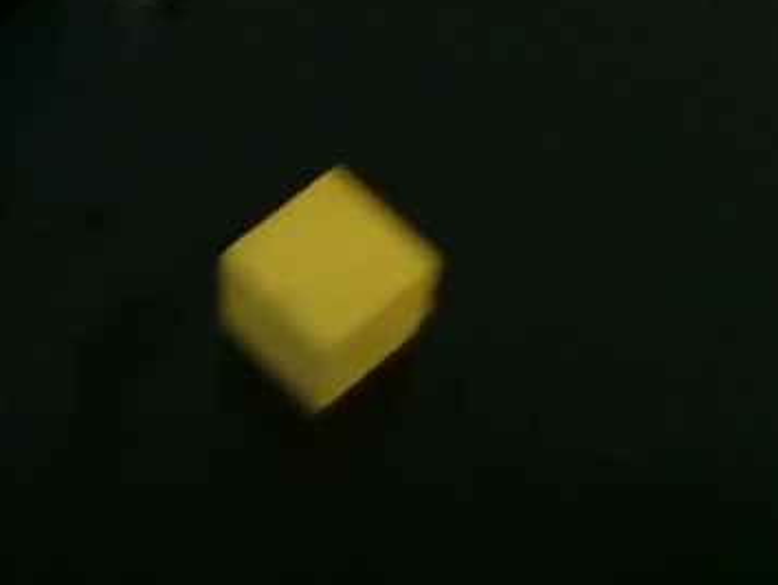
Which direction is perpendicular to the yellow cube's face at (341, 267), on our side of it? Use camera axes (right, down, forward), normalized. (0.09, -0.51, -0.85)
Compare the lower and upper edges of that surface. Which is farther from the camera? Upper
